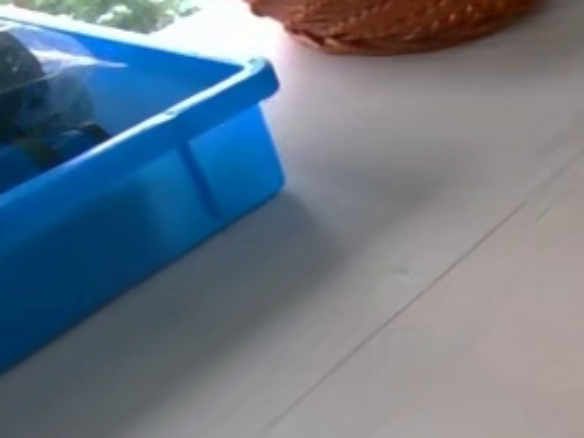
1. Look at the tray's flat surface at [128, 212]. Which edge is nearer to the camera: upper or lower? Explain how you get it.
Normal (right, down, forward): [0.67, 0.41, -0.62]
Result: the upper edge
